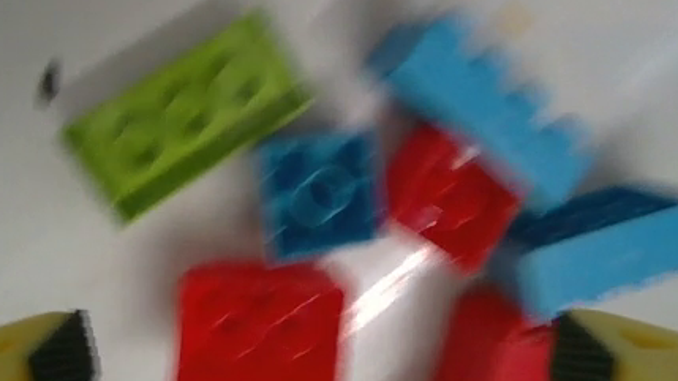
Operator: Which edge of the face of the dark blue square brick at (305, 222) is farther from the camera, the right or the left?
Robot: right
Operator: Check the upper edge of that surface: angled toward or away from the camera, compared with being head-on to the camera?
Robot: toward
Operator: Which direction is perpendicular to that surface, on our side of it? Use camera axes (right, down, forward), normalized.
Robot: x=0.24, y=0.16, z=-0.96
